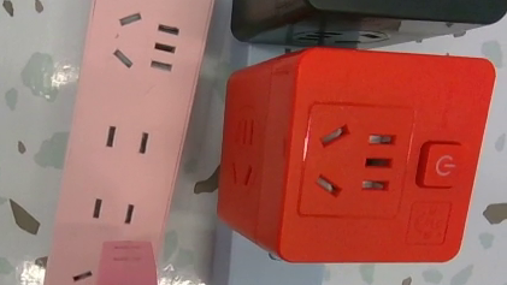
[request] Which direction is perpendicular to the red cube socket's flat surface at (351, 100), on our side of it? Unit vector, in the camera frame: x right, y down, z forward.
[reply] (0.34, 0.04, -0.94)
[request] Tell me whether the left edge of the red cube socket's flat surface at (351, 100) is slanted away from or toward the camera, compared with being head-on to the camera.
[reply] Toward
